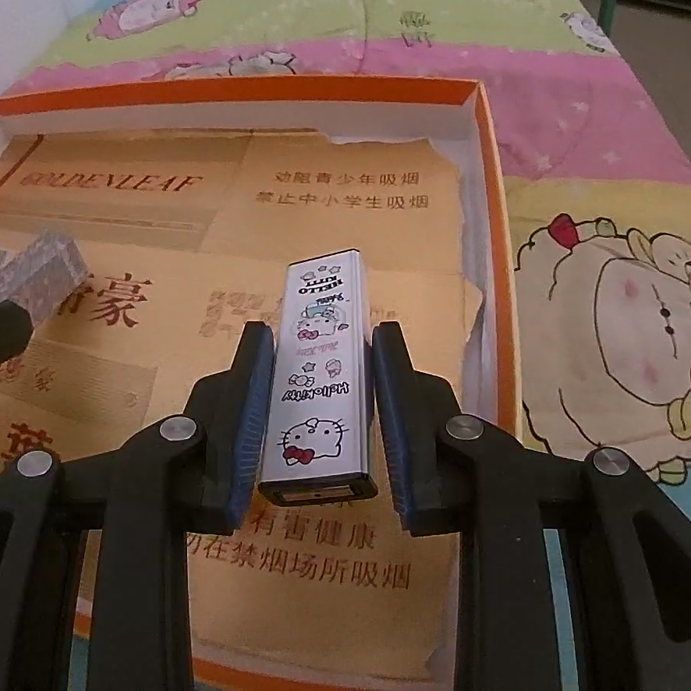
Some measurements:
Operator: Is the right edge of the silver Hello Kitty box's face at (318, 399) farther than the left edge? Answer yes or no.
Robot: no
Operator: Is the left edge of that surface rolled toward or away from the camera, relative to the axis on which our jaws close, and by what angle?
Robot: 17 degrees away
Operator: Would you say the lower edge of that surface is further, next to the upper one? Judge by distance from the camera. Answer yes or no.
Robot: no
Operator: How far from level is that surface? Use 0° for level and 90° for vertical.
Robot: 18 degrees
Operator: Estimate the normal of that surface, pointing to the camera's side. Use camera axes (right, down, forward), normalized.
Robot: [-0.27, -0.63, -0.73]
